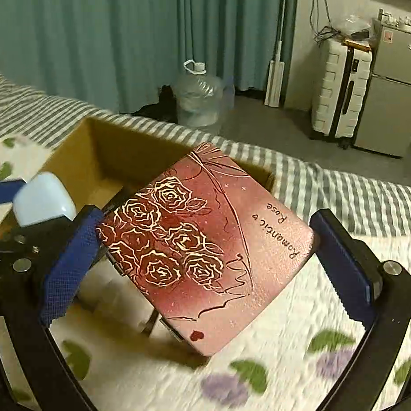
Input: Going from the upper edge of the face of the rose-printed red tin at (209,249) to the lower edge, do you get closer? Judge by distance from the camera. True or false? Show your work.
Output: Normal (right, down, forward): [0.03, -0.37, -0.93]
Result: true
